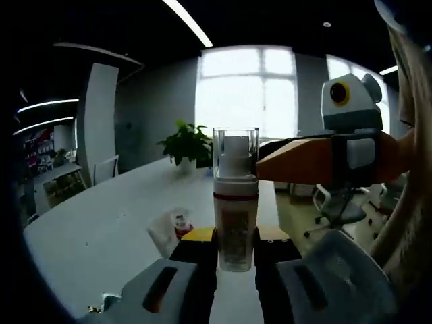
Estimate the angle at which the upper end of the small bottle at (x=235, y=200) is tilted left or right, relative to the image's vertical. 0 degrees
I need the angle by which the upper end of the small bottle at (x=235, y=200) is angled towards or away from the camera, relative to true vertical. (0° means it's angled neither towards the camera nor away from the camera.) 7 degrees away from the camera
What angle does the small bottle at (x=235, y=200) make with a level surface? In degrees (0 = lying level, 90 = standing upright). 83 degrees
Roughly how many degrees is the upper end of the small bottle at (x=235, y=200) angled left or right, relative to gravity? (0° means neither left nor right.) 1 degree left
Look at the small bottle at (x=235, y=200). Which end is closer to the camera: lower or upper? the upper end
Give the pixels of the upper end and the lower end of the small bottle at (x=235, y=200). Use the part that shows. (x=235, y=128) and (x=235, y=271)
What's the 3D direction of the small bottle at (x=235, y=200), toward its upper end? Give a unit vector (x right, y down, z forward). x=-0.02, y=-0.99, z=-0.11
